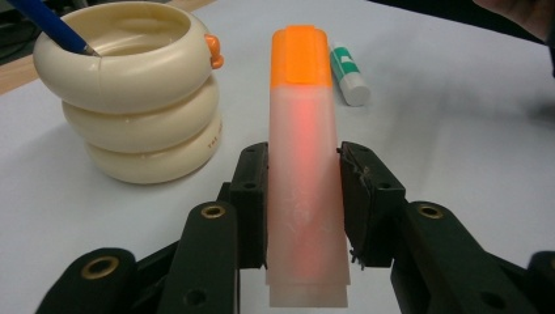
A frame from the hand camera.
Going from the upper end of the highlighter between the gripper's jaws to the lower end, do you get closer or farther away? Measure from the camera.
closer

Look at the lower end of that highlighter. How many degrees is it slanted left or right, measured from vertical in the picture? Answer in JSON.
{"direction": "right", "degrees": 1}

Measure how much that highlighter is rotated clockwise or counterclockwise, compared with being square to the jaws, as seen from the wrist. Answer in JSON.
{"direction": "none", "degrees": 0}

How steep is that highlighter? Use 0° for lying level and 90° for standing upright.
24°

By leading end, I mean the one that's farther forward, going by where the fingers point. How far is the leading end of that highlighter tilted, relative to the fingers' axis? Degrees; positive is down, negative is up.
-54

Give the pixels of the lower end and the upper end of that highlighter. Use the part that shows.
(306, 307) and (299, 25)

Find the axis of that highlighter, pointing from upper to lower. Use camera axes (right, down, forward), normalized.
[-0.01, 0.95, -0.32]

